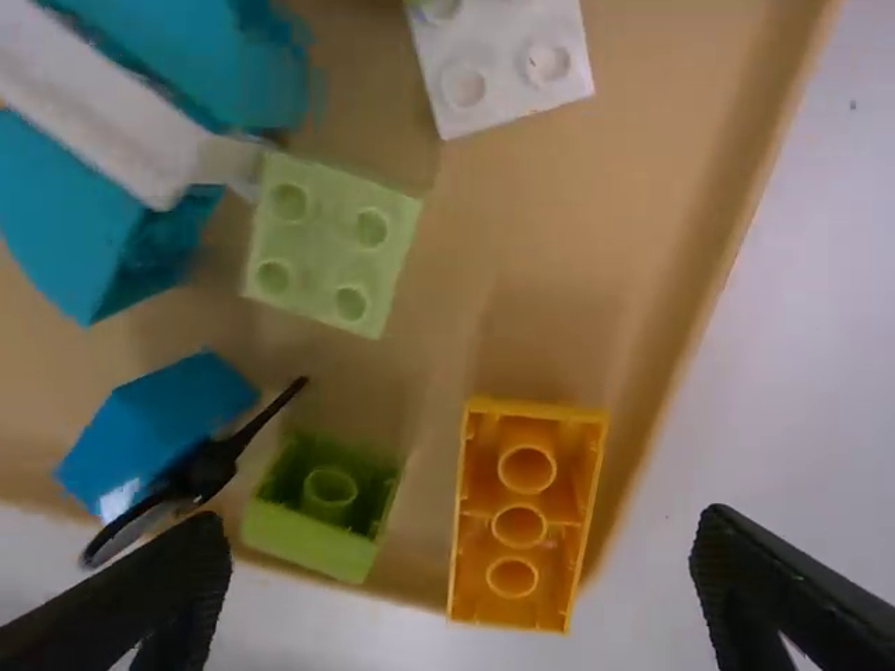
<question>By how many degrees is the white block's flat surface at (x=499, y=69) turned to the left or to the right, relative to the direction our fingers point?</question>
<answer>4° to the left</answer>
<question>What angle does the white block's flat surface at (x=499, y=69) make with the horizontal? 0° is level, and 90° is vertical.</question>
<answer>2°</answer>
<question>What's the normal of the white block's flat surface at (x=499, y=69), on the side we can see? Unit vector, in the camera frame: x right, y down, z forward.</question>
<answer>x=-0.08, y=0.39, z=-0.91</answer>
